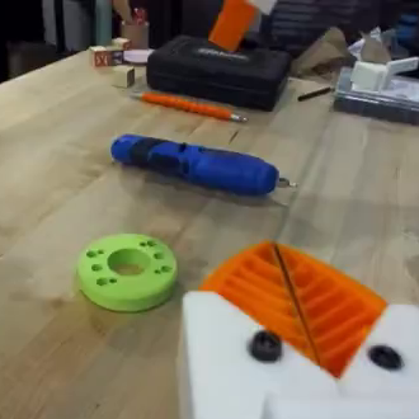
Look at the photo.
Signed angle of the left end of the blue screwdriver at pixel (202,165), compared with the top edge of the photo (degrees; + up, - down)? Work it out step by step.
Ends: left (111,145); right (294,186)
Result: 13
